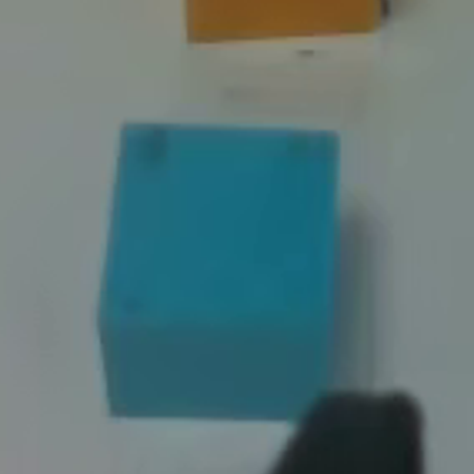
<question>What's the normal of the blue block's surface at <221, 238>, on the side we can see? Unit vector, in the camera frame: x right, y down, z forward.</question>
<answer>x=-0.02, y=-0.49, z=-0.87</answer>
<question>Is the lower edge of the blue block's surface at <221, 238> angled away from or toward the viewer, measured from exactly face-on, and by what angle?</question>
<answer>29° toward the viewer.</answer>
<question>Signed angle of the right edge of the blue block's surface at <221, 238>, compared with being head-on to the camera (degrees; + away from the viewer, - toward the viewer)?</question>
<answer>-2</answer>
